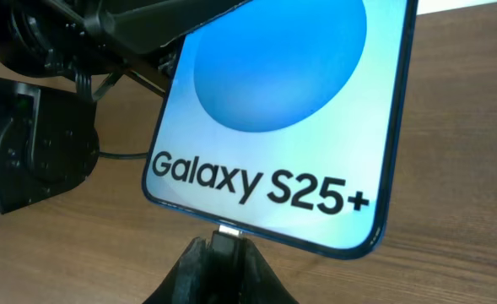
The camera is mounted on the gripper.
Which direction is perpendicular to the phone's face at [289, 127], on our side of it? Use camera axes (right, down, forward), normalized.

(-0.41, -0.26, -0.87)

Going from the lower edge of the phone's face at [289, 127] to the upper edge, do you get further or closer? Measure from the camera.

Further

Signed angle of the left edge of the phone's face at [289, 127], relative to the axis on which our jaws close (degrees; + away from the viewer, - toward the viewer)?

29

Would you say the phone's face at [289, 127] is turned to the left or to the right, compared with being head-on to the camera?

Left

